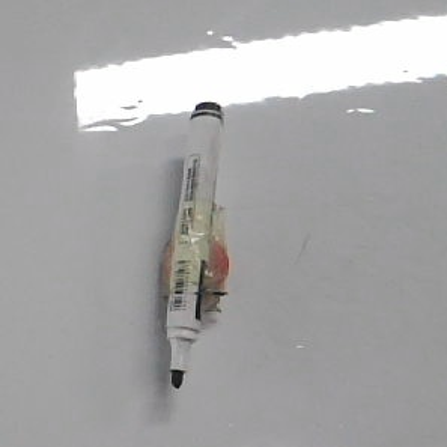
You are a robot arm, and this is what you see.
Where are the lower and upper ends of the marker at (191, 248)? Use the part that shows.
(176, 387) and (207, 102)
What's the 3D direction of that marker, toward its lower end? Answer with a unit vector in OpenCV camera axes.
[-0.07, 0.93, -0.37]
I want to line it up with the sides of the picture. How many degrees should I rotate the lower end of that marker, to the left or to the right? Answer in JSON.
{"turn": "right", "degrees": 6}
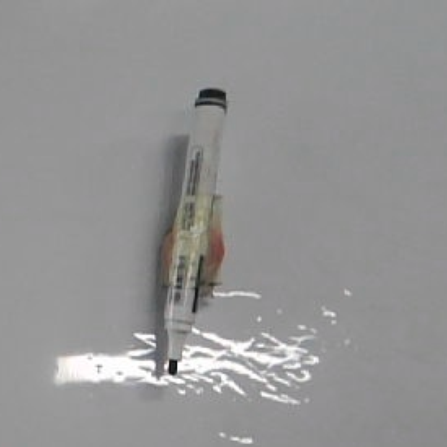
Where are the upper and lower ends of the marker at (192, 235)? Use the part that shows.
(214, 88) and (173, 373)
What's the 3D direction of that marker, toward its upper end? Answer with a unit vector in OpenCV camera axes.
[0.11, -0.97, 0.21]
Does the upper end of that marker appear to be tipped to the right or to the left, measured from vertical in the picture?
right
